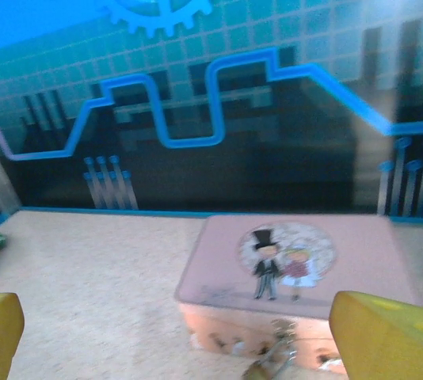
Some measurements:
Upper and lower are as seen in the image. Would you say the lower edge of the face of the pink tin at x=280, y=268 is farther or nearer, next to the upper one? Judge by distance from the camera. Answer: Nearer
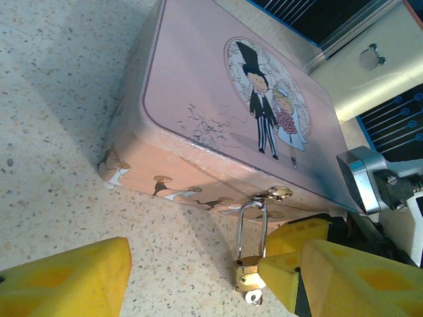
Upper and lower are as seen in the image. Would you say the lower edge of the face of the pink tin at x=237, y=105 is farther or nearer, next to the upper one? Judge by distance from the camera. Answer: Nearer
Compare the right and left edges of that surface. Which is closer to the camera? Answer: Left
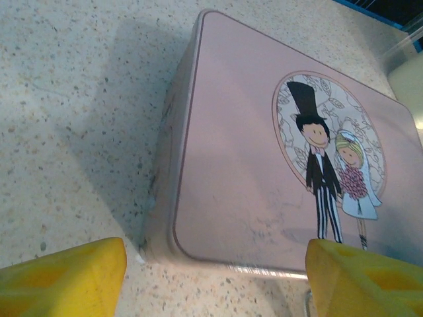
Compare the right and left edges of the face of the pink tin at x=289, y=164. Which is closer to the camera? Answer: Left
